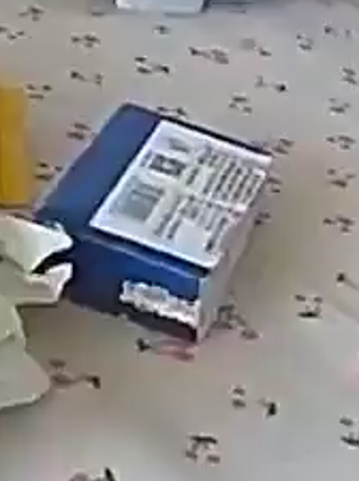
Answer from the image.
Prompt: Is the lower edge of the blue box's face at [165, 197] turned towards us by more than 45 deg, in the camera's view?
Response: Yes.

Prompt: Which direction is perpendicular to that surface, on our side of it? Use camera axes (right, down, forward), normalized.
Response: (0.21, -0.82, -0.53)

